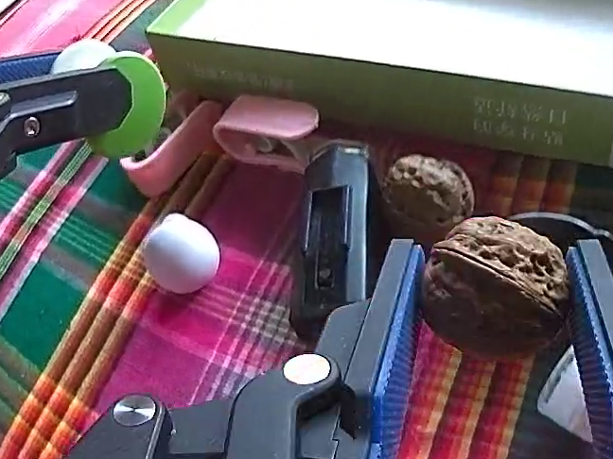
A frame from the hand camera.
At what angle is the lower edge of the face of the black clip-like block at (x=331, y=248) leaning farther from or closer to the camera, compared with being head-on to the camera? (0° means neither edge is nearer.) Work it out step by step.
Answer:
Normal (right, down, forward): x=-0.28, y=-0.54, z=-0.80
Result: 32 degrees closer to the camera
